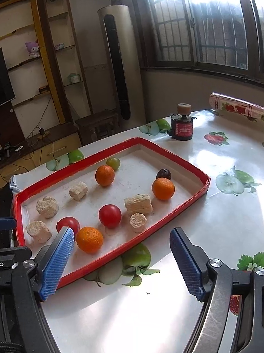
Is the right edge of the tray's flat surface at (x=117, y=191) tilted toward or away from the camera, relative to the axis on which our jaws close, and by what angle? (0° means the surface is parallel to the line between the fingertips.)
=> 9 degrees toward the camera
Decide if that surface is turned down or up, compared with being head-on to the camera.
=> up
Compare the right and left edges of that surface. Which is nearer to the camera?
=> the right edge
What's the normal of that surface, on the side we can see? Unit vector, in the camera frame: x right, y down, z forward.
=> (-0.10, -0.77, -0.63)
